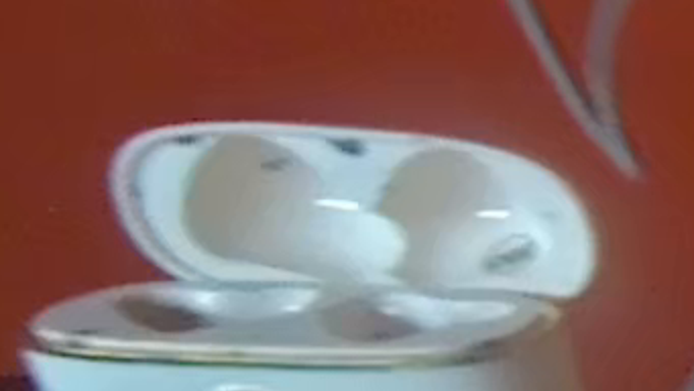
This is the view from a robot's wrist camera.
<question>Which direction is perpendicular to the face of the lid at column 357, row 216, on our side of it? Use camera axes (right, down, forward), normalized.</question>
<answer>x=-0.13, y=-0.29, z=-0.95</answer>
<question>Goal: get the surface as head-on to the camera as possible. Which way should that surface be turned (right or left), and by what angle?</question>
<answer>Turn it right by 8°</answer>
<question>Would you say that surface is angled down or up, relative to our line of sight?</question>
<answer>Up</answer>
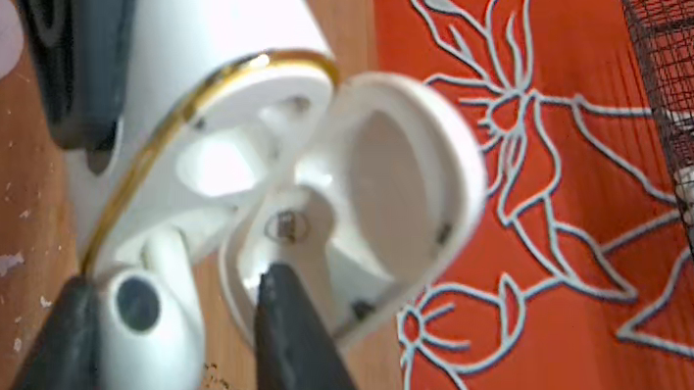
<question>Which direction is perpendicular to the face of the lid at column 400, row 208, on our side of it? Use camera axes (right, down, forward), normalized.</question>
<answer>x=-0.65, y=0.18, z=-0.74</answer>
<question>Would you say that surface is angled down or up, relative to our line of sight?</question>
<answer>Down</answer>
